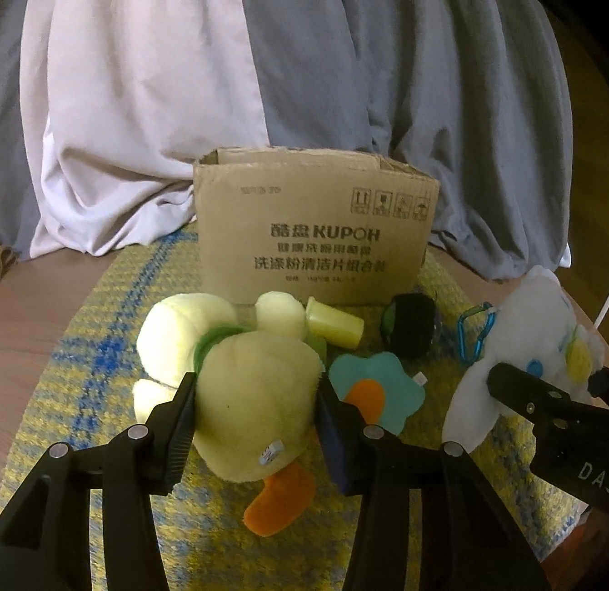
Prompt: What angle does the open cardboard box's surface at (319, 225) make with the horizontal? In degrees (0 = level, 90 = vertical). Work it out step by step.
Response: Normal (right, down, forward): [0.11, 0.61, -0.78]
Up: [0.07, -0.80, -0.59]
Result: 89°

